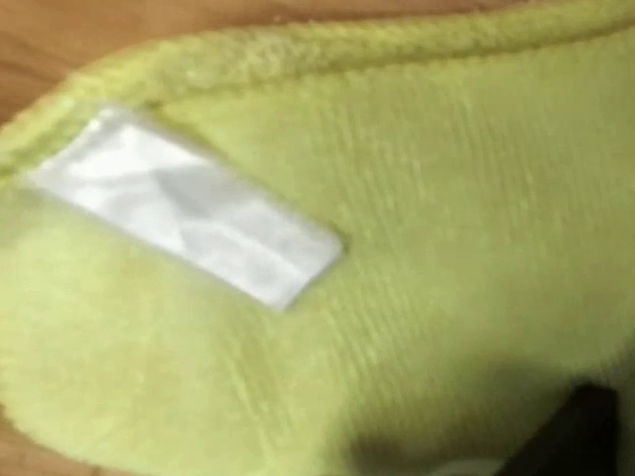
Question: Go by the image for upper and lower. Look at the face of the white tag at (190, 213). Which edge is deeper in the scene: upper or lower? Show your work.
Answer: Normal (right, down, forward): (-0.26, 0.31, -0.91)
Result: lower

